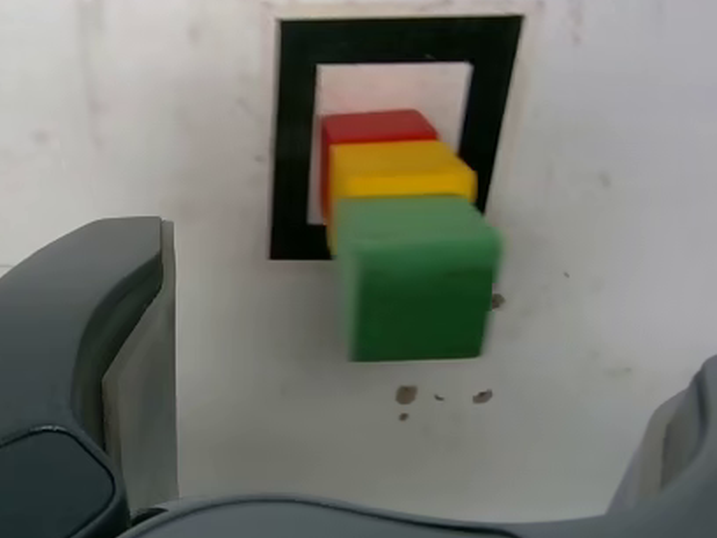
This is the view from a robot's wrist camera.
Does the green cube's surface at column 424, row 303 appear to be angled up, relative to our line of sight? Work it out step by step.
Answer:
Normal (right, down, forward): (0.19, 0.40, -0.90)
Result: No
